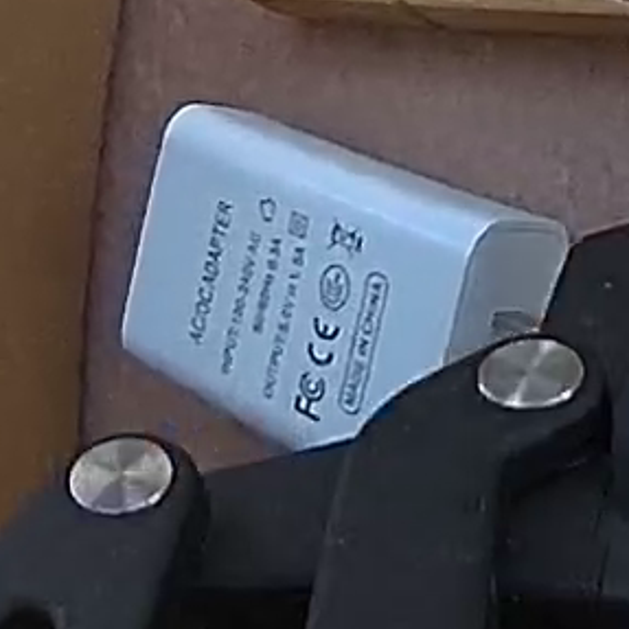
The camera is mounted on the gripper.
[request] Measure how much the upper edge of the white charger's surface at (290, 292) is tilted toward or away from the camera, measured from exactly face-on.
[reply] Toward by 1°
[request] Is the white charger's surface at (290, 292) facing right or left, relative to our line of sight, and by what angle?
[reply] Left by 38°
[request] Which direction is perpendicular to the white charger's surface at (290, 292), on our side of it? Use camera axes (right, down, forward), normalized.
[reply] [-0.60, 0.03, -0.80]
